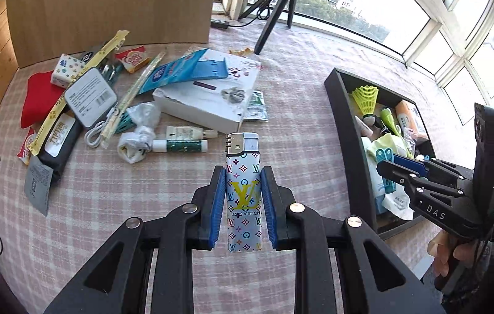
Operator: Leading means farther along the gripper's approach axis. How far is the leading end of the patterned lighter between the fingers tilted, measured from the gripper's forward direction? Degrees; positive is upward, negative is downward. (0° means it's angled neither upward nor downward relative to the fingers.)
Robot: 61
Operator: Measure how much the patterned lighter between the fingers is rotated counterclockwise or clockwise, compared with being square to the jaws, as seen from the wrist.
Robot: 2 degrees CCW.
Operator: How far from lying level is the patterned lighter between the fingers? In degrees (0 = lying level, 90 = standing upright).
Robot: 17 degrees.
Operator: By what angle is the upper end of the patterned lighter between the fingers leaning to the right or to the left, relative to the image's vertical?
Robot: 1 degree left.
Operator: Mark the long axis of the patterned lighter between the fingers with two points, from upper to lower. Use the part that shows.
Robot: [242, 132] and [245, 251]
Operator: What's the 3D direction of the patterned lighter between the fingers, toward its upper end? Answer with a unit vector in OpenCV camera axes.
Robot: [-0.02, -1.00, 0.05]
